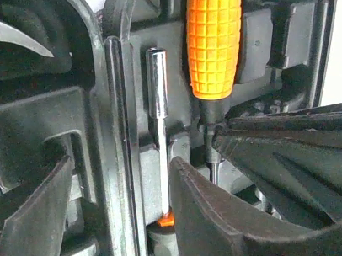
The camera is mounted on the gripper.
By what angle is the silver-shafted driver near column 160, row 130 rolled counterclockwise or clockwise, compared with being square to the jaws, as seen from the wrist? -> Counterclockwise by 7°
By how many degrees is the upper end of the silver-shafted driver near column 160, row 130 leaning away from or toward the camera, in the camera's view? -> Toward by 29°
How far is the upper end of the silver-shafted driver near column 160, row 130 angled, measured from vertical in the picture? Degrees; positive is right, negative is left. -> -4
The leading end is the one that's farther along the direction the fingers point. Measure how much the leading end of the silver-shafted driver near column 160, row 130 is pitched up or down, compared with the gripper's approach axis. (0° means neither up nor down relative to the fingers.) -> Up by 65°
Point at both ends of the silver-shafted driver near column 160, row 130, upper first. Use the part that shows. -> column 154, row 47 and column 166, row 214
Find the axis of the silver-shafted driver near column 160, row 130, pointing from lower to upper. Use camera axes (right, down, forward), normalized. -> (-0.05, -0.89, -0.46)
